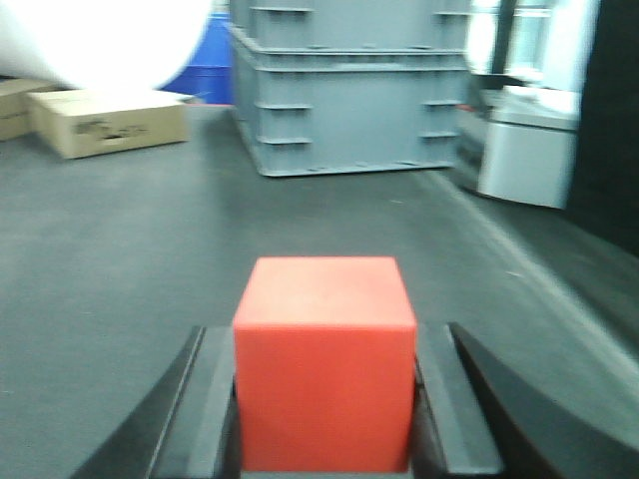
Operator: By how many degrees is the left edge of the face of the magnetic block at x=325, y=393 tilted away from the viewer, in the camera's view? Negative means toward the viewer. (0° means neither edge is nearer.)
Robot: -4
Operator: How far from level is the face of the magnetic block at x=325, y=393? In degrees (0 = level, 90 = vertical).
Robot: 85°
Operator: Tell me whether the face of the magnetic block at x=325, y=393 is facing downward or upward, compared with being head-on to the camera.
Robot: downward
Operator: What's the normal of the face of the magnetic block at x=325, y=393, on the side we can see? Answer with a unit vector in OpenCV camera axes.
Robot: x=0.04, y=0.39, z=-0.92
